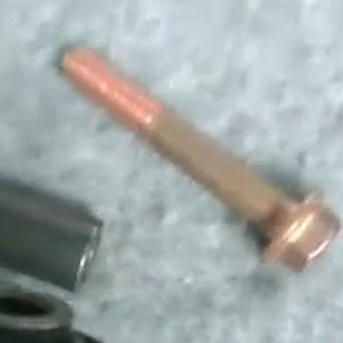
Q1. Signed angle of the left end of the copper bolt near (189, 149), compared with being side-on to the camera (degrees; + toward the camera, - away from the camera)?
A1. -11

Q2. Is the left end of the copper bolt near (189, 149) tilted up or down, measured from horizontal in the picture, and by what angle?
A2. Up by 37 degrees

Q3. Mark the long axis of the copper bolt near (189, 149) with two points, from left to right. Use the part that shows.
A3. (60, 50) and (324, 251)

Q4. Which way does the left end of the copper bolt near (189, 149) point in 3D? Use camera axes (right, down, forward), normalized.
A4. x=-0.77, y=-0.61, z=0.18

